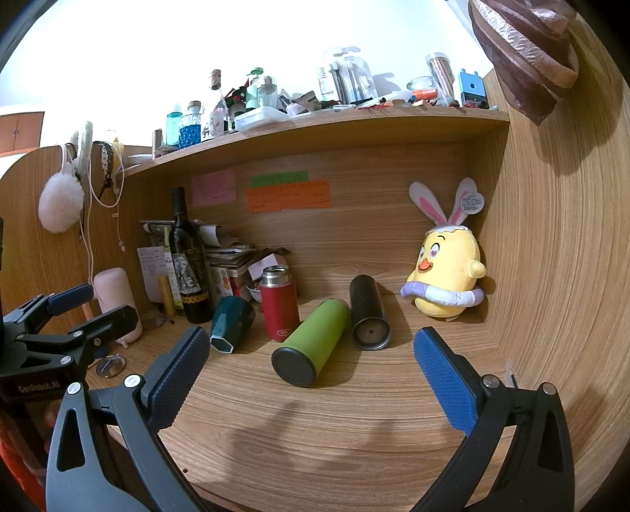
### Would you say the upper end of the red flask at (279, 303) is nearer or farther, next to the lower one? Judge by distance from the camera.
Nearer.

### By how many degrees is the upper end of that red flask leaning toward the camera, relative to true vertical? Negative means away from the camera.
-5

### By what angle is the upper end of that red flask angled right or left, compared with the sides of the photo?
Left by 9 degrees.

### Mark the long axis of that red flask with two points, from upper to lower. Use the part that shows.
(273, 265) and (285, 340)

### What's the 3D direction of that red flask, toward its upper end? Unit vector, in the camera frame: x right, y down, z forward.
[-0.11, -0.98, -0.18]

